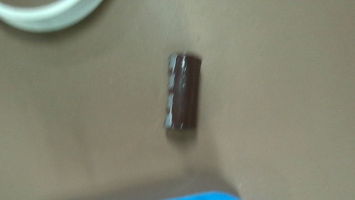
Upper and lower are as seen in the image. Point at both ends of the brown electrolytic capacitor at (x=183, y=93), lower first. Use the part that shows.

(x=179, y=130) and (x=186, y=53)

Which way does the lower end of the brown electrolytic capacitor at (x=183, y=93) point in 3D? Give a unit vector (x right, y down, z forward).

[-0.09, 0.98, -0.18]

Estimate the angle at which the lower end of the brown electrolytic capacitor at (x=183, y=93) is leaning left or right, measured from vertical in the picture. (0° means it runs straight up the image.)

5 degrees left

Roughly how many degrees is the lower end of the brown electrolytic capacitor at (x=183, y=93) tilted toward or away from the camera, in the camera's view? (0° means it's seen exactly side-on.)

12 degrees toward

